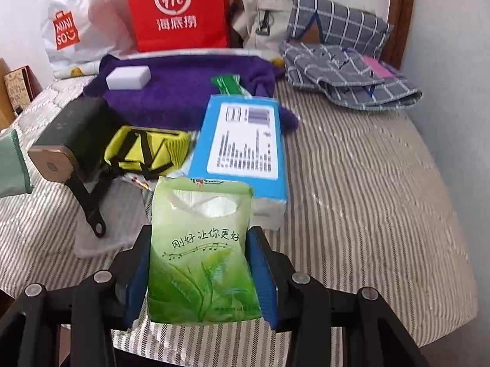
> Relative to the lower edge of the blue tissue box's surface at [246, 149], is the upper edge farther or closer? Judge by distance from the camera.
farther
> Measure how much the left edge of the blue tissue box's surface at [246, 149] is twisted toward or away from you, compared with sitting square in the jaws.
4° away
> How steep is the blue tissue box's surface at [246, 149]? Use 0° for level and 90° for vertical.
1°
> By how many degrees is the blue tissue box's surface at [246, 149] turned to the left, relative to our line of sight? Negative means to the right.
-6
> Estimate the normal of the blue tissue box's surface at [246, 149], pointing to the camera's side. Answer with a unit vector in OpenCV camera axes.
[0.08, -0.62, -0.78]
